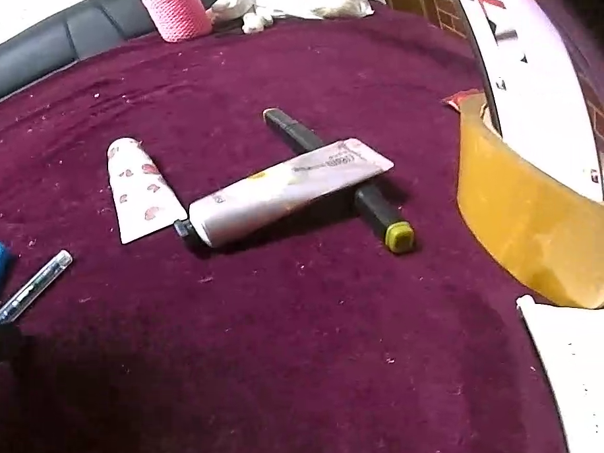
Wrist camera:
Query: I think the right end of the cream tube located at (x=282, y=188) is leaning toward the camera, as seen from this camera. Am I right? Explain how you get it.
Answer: Ends: right (x=383, y=144); left (x=181, y=239)
Axis, left to right (right, down, forward): (0.83, -0.43, 0.35)
Result: No.
